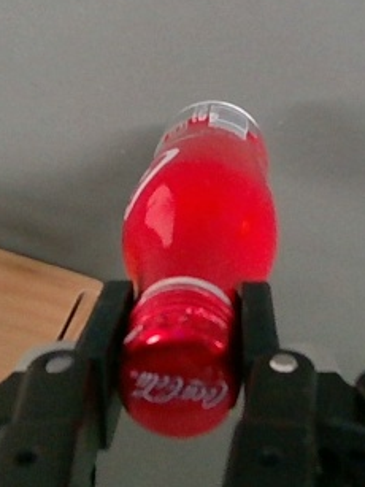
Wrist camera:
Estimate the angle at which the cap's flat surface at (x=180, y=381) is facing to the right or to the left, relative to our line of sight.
4° to the left

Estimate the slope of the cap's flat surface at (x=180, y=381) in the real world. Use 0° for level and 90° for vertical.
4°

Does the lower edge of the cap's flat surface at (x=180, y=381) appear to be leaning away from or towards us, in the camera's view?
away from us

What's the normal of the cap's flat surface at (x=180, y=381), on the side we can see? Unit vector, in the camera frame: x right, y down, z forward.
(-0.05, 0.39, -0.92)

